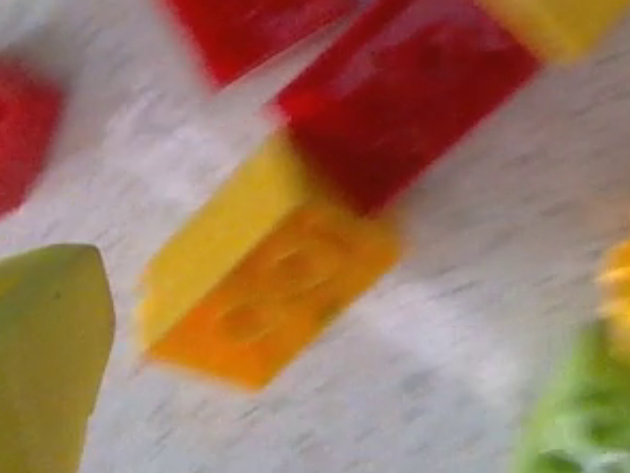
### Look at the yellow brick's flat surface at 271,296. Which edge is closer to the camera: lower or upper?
upper

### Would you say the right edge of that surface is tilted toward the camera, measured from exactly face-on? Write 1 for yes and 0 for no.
0

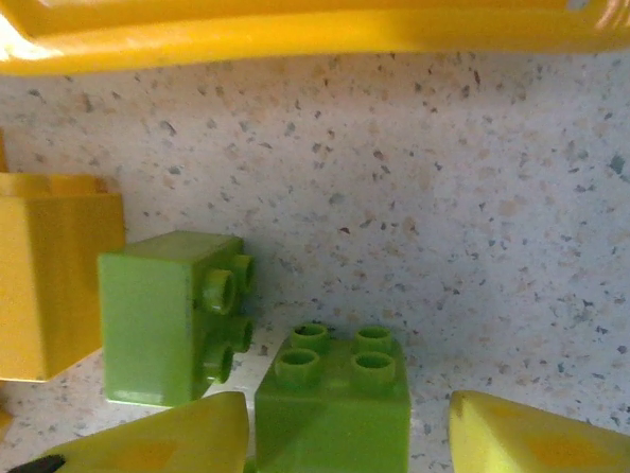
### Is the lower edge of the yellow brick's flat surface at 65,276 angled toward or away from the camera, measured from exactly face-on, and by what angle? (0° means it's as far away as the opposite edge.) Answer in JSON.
{"direction": "away", "degrees": 5}

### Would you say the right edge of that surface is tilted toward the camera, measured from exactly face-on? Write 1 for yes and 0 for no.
0

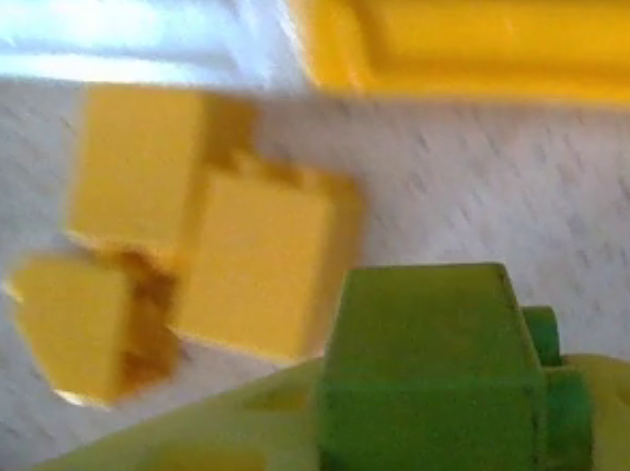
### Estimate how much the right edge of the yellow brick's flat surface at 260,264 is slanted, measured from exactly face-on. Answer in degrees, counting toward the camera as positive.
21

